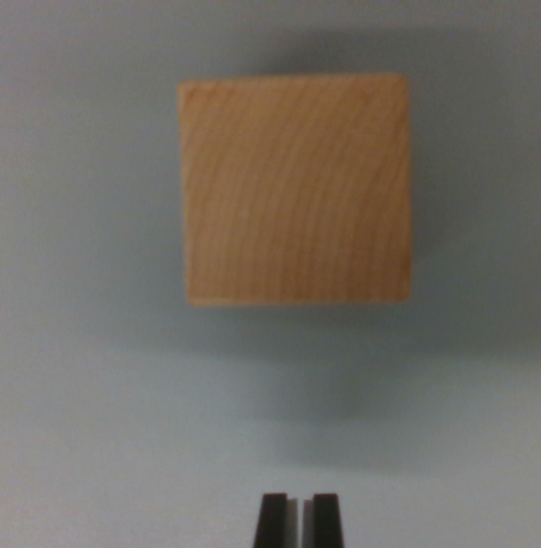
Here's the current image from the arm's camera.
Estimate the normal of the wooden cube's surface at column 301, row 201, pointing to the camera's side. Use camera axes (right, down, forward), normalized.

x=-0.06, y=0.07, z=-1.00

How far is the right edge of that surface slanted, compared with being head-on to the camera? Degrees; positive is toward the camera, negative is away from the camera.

1

